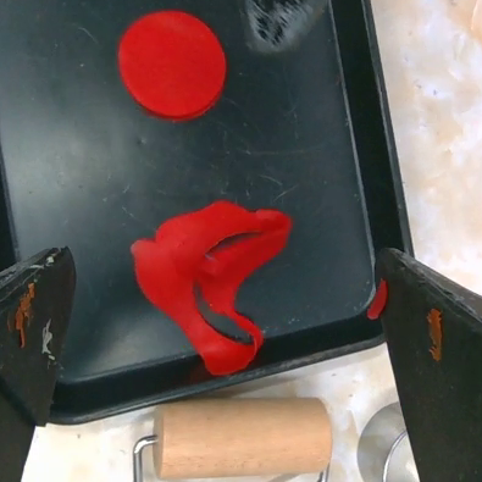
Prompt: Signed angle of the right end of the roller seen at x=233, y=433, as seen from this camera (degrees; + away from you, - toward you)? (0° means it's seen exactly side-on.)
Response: 14

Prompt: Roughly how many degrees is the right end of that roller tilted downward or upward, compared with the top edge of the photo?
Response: 3° up

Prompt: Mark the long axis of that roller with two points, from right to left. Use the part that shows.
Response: x=331, y=428 and x=135, y=437

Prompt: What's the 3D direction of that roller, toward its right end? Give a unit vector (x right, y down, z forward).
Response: x=0.97, y=0.04, z=0.26

